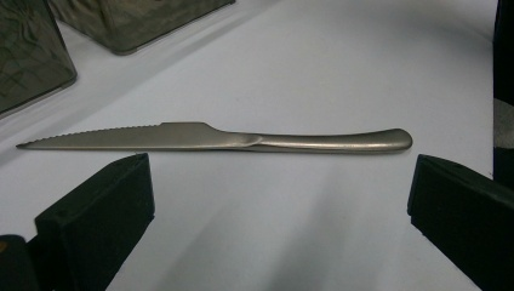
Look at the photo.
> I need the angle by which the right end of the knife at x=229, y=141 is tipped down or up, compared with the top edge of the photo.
down by 2°
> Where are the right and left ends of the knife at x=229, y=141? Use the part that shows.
x=412, y=146 and x=16, y=135
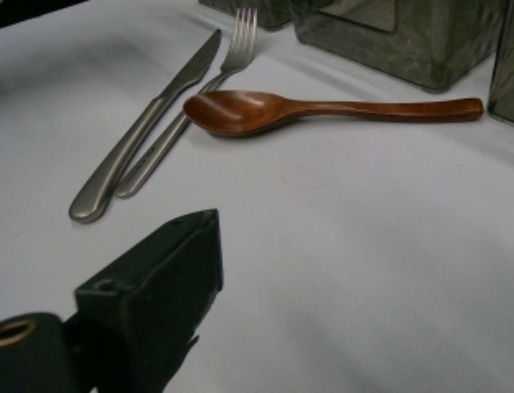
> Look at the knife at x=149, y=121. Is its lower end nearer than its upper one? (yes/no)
yes
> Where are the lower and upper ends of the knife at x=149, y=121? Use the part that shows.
x=69, y=217 and x=222, y=33
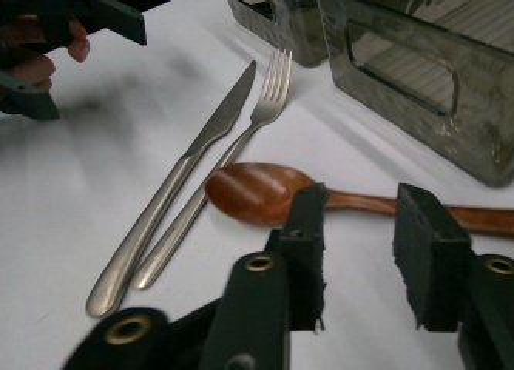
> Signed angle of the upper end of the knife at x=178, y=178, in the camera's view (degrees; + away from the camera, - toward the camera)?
28
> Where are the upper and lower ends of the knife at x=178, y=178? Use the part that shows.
x=257, y=65 and x=85, y=312
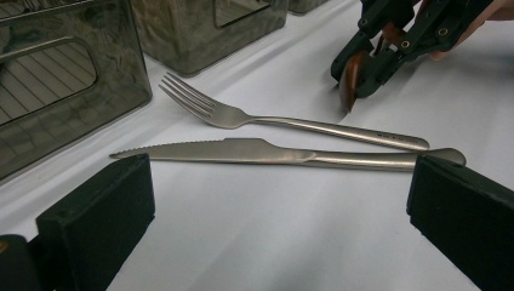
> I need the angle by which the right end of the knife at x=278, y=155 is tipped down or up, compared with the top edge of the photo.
down by 3°
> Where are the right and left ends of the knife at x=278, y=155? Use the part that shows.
x=464, y=164 and x=111, y=147
